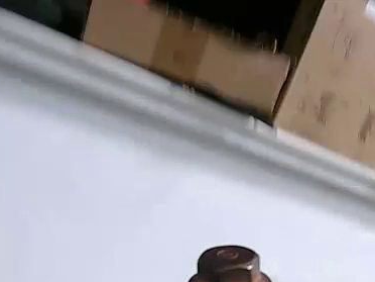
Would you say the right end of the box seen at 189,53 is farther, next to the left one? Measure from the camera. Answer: yes
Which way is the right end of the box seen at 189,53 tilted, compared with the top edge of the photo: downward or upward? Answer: down
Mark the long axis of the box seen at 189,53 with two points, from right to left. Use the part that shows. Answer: 282,87 and 87,17
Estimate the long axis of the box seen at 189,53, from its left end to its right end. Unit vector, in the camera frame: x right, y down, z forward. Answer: (0.94, 0.25, 0.24)
